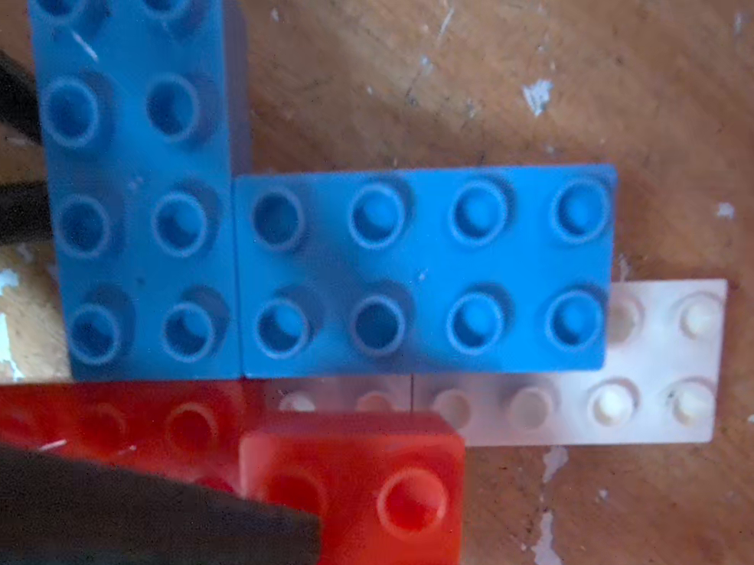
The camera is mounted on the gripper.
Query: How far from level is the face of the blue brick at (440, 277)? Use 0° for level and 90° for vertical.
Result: 1 degree
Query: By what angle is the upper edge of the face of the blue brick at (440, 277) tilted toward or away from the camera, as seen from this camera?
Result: Away from the camera by 6 degrees
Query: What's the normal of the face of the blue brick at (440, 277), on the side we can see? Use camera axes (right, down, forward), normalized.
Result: [0.00, -0.10, -1.00]
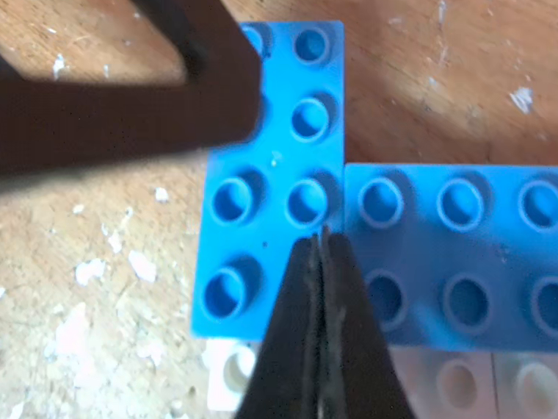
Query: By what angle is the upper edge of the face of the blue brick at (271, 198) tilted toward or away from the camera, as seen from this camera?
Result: Away from the camera by 7 degrees
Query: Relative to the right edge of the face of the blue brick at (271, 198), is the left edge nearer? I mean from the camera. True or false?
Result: False
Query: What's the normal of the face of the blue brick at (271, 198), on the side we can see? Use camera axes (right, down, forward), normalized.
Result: [-0.14, -0.10, -0.99]
